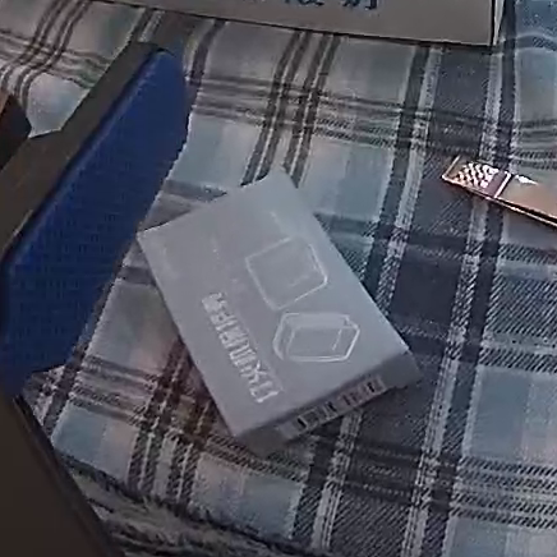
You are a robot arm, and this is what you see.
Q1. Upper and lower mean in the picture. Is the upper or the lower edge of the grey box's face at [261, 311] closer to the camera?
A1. The lower edge

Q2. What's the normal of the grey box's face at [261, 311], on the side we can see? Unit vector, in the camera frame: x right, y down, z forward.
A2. (-0.23, -0.42, -0.88)

